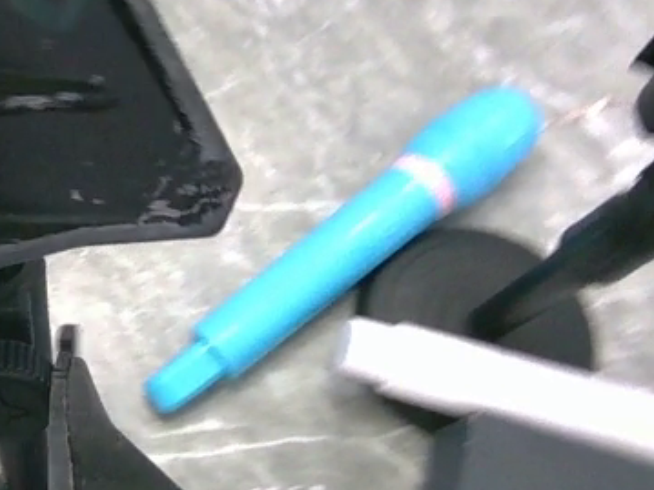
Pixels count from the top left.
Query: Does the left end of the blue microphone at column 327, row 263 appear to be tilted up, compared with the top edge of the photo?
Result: no
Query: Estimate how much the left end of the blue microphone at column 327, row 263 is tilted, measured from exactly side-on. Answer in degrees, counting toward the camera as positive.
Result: 22
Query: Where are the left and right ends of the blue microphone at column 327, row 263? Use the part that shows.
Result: column 150, row 401 and column 532, row 102
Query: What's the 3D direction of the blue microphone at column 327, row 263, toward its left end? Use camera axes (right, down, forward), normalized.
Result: x=-0.72, y=0.59, z=-0.36
